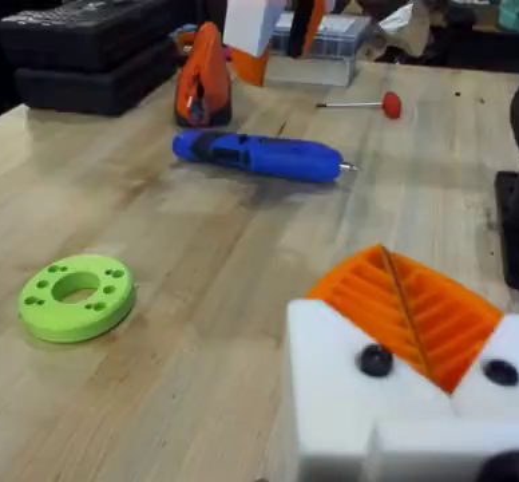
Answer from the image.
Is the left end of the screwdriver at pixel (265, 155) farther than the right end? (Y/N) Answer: Y
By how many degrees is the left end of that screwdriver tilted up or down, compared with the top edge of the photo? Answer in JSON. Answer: {"direction": "up", "degrees": 9}
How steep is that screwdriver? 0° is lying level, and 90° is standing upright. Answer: 1°.
